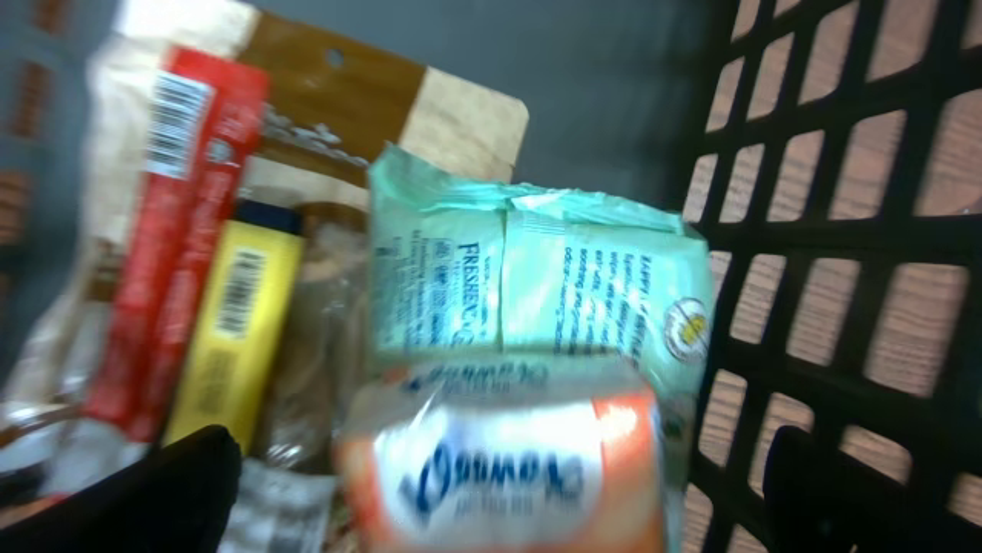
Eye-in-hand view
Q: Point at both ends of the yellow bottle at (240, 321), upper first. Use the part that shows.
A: (274, 205) and (203, 447)
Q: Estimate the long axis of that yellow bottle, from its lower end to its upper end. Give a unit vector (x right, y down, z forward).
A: (0.27, -0.96, 0.05)
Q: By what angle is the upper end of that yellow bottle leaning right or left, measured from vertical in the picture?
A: 17 deg right.
